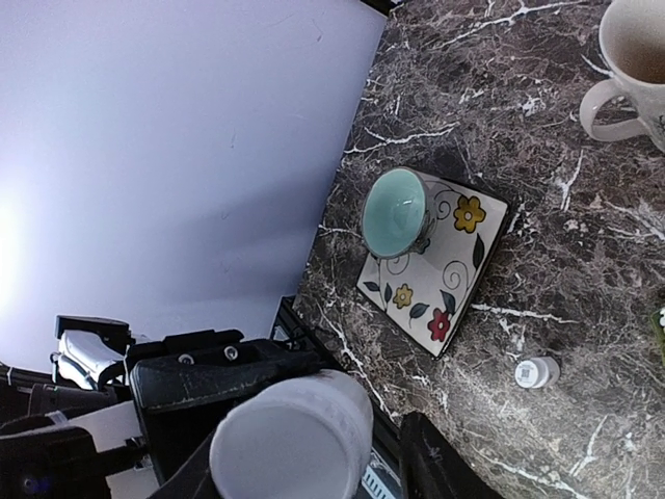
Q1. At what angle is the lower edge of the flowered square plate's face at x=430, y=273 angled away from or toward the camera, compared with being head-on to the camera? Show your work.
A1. Normal (right, down, forward): [-0.82, -0.20, -0.54]
Result: Toward by 12 deg.

